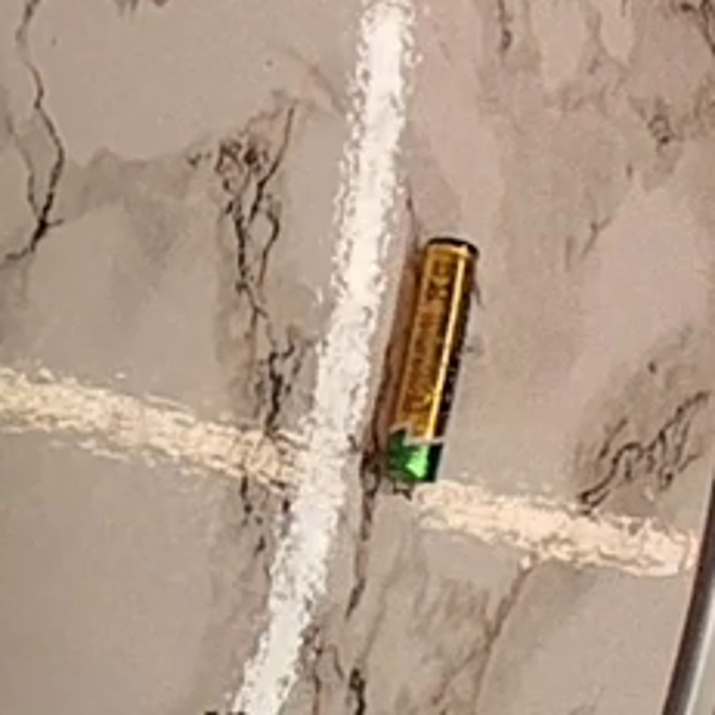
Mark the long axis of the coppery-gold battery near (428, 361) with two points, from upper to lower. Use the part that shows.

(447, 237) and (404, 483)

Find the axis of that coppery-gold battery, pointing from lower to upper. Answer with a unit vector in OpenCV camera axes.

x=0.19, y=-0.96, z=0.22

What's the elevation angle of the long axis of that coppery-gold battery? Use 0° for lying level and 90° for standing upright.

3°

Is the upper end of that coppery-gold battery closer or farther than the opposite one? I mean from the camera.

Farther

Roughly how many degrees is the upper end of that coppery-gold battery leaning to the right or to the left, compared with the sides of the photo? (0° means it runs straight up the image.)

To the right by 10°

